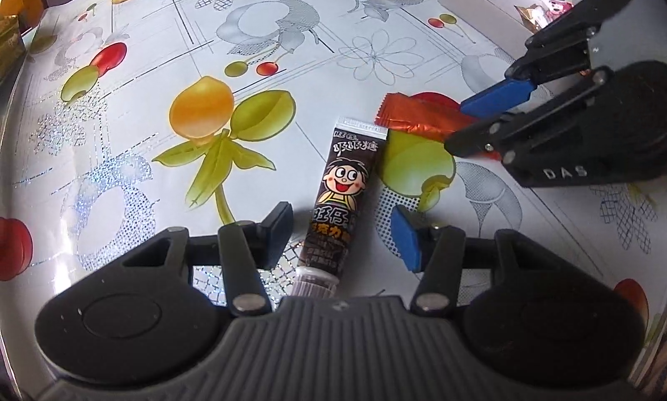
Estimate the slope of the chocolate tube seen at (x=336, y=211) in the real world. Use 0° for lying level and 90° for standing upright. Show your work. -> Ends: lower (x=308, y=300); upper (x=363, y=121)
Axis, upper to lower (right, down, forward): x=-0.26, y=0.83, z=-0.49
Up: x=0.01, y=-0.40, z=-0.92
Result: 7 deg.
